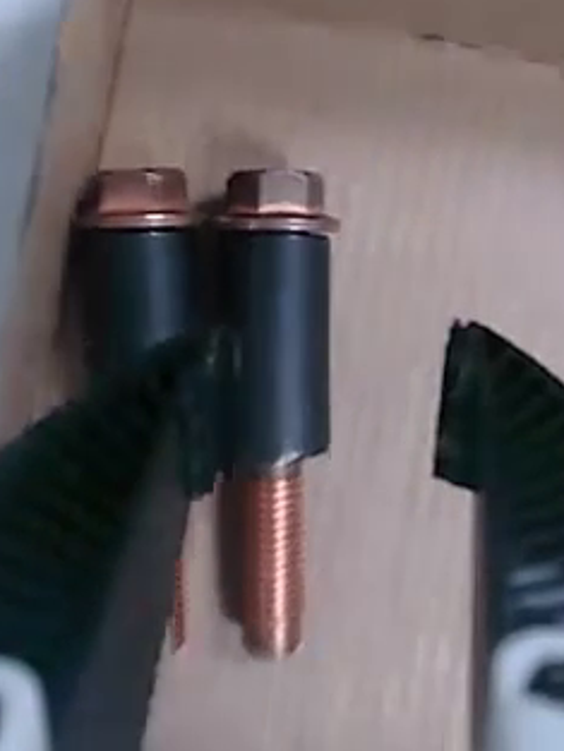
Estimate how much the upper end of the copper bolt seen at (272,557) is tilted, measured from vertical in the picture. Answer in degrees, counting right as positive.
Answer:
-2
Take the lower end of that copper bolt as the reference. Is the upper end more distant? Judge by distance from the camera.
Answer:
No
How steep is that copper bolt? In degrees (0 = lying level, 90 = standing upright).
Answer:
8°
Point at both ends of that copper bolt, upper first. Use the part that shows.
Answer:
(269,464) and (275,656)
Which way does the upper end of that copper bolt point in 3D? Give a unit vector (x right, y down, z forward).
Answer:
x=-0.03, y=-0.97, z=-0.24
